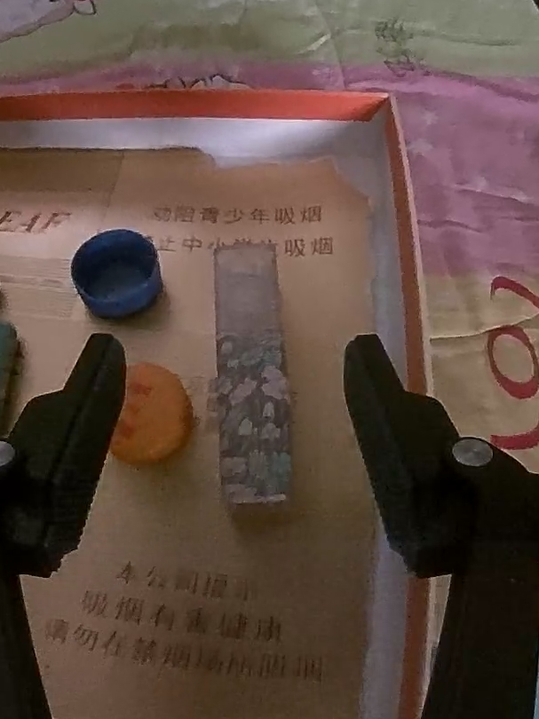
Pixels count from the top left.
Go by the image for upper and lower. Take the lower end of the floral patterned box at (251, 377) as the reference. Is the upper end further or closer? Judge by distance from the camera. Further.
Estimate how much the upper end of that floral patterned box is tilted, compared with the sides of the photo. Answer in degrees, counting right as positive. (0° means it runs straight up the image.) -2
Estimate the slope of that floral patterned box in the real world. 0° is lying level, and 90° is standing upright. 0 degrees.
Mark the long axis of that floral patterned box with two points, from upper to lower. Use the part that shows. (245, 242) and (255, 510)
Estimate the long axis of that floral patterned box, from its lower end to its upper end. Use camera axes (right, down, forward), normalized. [-0.05, -0.90, 0.43]
